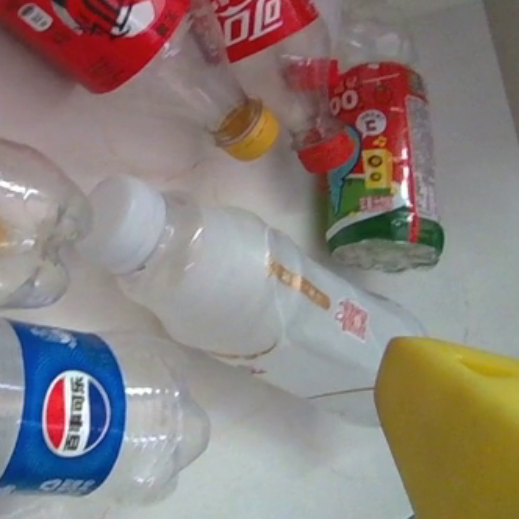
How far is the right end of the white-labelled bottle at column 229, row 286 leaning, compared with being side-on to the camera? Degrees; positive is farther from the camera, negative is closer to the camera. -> 38
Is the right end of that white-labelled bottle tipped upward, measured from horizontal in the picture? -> no
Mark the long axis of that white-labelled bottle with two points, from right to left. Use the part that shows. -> column 397, row 387 and column 87, row 201
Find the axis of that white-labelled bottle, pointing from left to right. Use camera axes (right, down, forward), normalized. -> (0.69, 0.43, 0.59)
